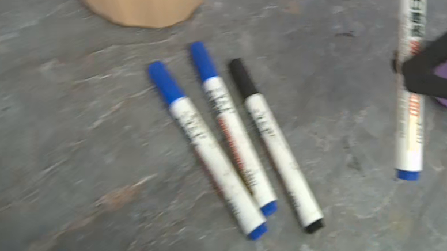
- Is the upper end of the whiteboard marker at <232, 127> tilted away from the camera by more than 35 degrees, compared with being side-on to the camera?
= No.
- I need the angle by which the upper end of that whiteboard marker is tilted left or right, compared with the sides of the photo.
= Left by 24 degrees.
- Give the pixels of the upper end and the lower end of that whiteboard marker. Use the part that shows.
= <194, 42> and <271, 214>
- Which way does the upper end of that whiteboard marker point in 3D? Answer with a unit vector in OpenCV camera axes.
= x=-0.39, y=-0.83, z=0.39
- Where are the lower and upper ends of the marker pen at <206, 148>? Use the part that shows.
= <261, 235> and <153, 62>
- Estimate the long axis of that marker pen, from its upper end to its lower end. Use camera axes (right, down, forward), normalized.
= x=0.55, y=0.78, z=-0.30
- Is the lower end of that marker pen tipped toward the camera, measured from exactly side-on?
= Yes.
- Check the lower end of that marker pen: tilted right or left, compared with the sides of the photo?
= Right.
